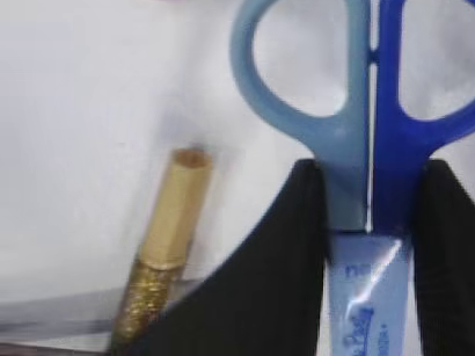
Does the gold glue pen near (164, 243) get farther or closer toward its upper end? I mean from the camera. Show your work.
Ends: upper (196, 149); lower (128, 350)
Axis, lower to upper (right, down, forward): (0.28, -0.83, -0.49)
Result: closer

